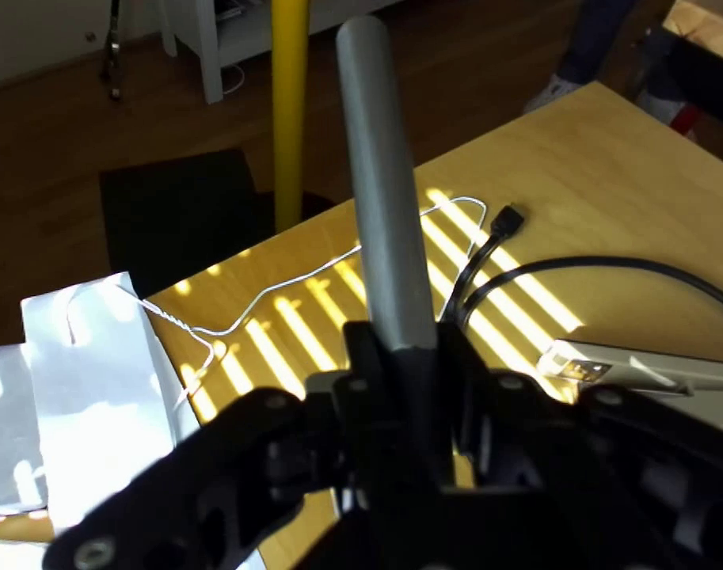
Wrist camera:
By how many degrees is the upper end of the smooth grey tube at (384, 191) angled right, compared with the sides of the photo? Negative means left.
-9

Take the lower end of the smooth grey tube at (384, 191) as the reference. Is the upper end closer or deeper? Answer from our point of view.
Deeper

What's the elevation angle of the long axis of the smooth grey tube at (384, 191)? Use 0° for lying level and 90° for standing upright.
22 degrees

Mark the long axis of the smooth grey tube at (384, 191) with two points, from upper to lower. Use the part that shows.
(356, 17) and (411, 351)

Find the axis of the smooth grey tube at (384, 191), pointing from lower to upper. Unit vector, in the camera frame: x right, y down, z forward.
x=-0.14, y=-0.96, z=0.25

